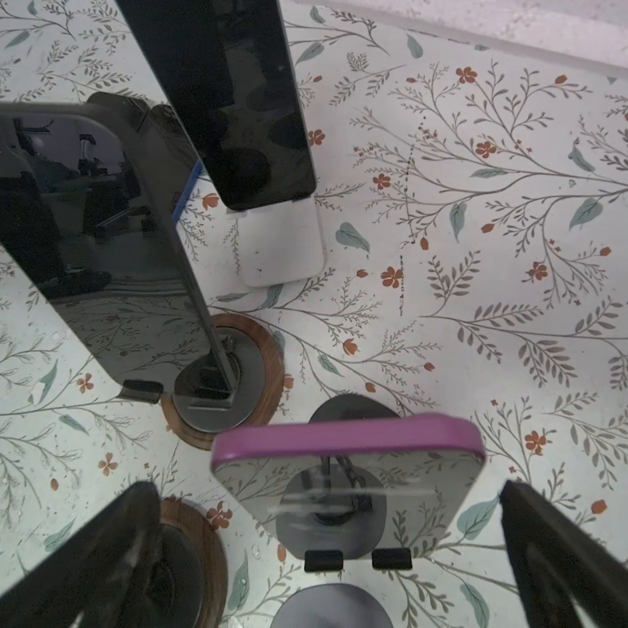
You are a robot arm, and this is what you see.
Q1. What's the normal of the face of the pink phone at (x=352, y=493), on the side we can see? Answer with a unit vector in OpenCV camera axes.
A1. [-0.01, 0.77, -0.64]

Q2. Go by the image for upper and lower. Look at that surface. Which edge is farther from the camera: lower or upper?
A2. lower

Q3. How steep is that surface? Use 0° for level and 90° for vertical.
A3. 65°

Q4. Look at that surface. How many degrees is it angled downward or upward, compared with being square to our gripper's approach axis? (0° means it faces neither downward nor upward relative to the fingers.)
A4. down by 21°

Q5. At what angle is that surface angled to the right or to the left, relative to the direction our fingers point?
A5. right by 1°

